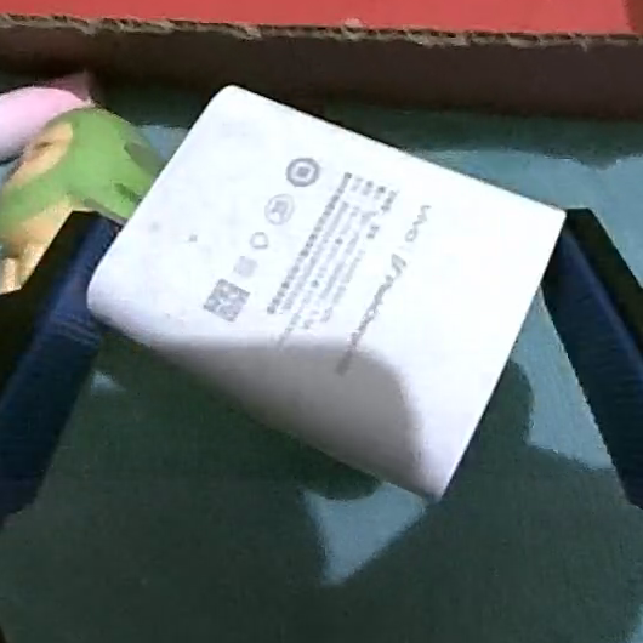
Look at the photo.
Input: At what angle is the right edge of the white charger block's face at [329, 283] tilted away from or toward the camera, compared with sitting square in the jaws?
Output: Toward the camera by 7 degrees
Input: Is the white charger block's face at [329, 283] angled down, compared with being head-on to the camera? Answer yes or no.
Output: No
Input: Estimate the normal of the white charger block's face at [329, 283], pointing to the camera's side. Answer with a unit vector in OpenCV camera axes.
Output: [-0.13, -0.30, -0.94]
